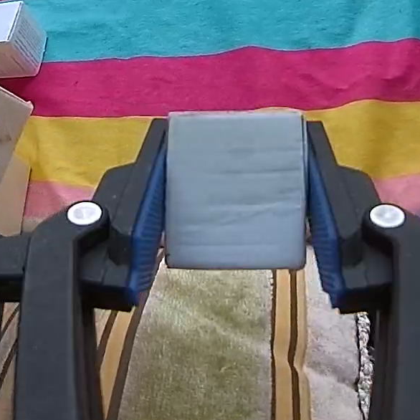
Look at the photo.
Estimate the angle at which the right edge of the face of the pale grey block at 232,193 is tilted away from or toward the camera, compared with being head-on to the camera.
toward by 6 degrees
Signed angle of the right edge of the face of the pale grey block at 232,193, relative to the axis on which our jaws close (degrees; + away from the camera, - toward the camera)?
-6
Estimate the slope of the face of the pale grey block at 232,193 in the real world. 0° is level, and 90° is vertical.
17 degrees
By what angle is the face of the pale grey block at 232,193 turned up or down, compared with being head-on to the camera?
down by 1 degree
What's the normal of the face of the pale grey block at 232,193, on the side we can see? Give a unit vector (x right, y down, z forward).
[-0.16, 0.05, -0.99]
